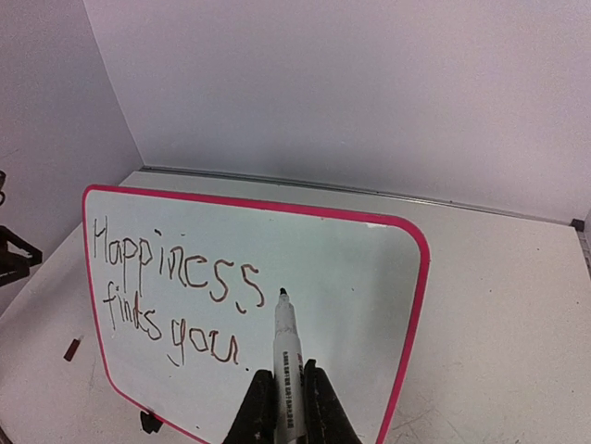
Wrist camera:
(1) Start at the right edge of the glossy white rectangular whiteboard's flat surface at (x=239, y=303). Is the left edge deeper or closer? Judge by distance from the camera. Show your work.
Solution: Normal (right, down, forward): [-0.35, 0.16, -0.92]
Result: deeper
